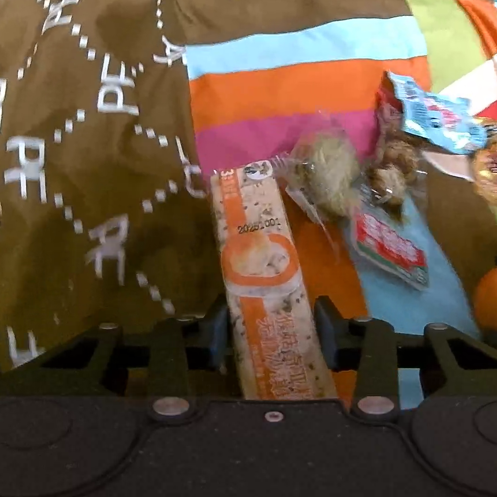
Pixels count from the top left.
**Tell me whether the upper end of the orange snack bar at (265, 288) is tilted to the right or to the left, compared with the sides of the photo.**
Left

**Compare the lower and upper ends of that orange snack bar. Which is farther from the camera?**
Upper

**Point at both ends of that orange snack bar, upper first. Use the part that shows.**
(237, 166) and (294, 408)

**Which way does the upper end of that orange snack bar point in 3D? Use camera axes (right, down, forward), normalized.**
[-0.19, -0.87, 0.45]

